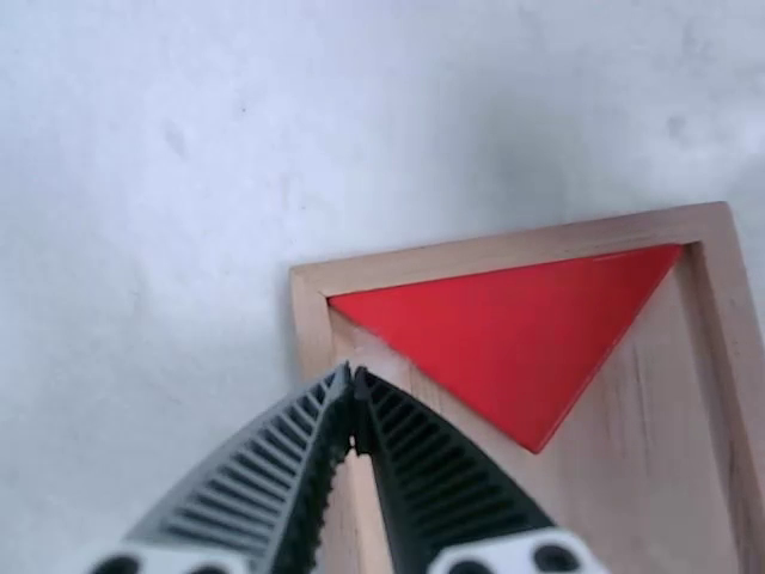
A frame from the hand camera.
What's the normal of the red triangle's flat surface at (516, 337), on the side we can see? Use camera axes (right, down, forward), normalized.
x=-0.04, y=-0.10, z=-0.99
